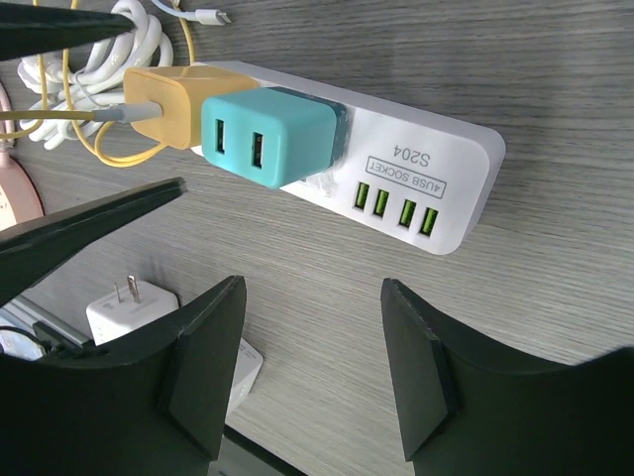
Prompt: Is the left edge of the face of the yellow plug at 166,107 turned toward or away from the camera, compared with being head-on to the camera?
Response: Away from the camera

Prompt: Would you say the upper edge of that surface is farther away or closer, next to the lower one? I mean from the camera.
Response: Closer

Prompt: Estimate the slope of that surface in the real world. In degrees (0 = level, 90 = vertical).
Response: 3°

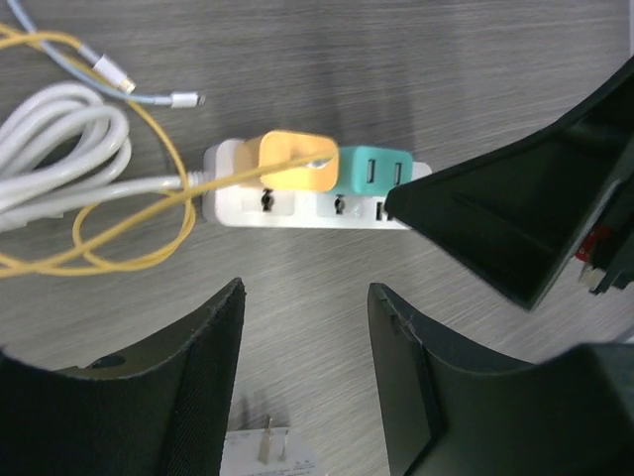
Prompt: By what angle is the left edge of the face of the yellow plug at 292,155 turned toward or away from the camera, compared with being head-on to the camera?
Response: 24° toward the camera

